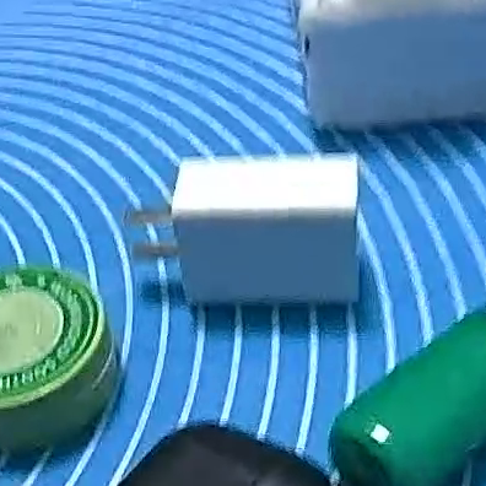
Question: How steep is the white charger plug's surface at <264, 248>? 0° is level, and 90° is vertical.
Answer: 84 degrees

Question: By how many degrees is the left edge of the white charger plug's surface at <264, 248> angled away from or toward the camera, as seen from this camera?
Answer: 4 degrees away

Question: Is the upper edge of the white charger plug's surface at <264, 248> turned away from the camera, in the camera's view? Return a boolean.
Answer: false

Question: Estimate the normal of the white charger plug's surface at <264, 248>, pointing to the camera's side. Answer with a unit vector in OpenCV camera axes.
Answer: (-0.07, 0.59, -0.80)

